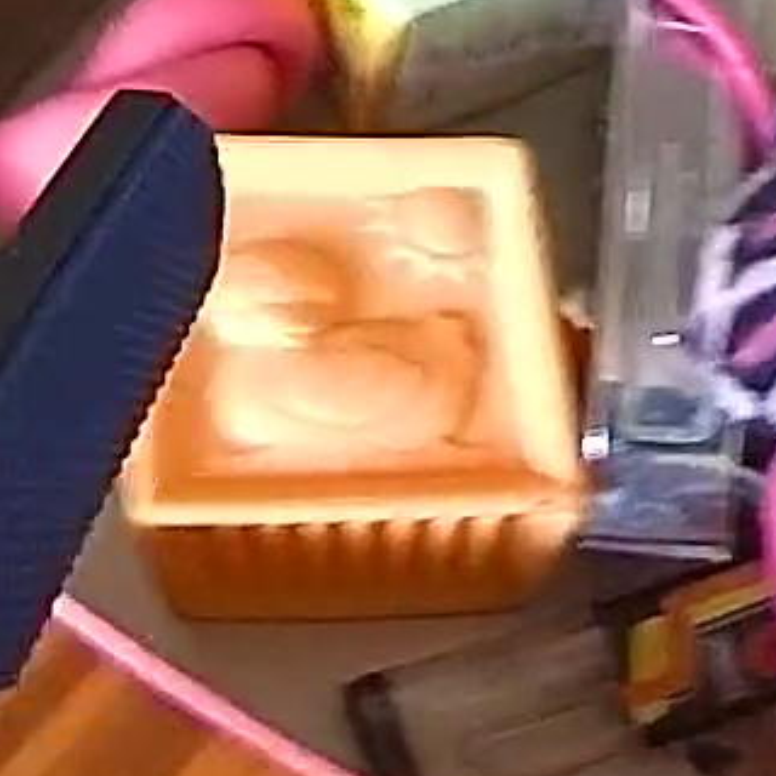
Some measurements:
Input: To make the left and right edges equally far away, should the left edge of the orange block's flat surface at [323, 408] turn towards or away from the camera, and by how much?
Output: Turn it away from the camera by 4 deg
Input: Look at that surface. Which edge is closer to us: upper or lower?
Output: The lower edge
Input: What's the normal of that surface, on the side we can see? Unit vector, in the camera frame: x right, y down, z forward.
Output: (0.09, -0.36, -0.93)
